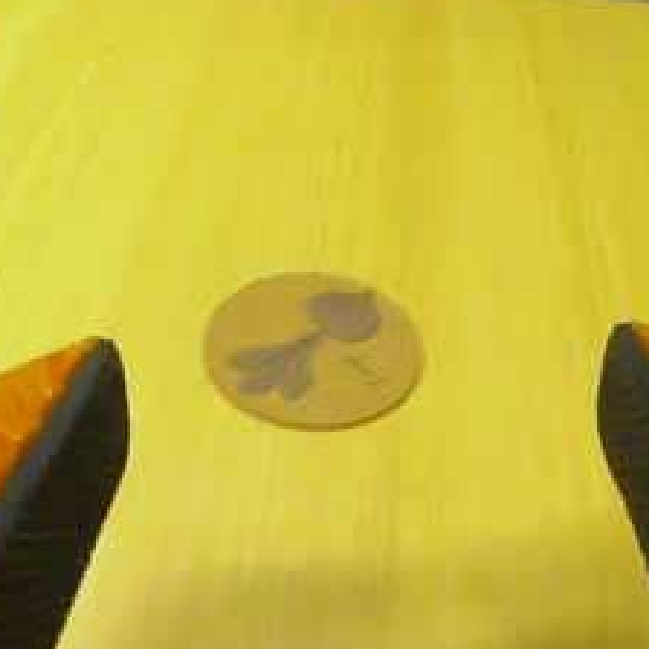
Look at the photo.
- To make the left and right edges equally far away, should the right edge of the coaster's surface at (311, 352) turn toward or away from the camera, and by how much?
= turn it 4° toward the camera
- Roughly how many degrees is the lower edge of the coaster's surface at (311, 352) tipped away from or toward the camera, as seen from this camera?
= 33° toward the camera
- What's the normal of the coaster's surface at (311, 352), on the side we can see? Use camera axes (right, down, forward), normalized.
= [0.07, -0.57, -0.82]
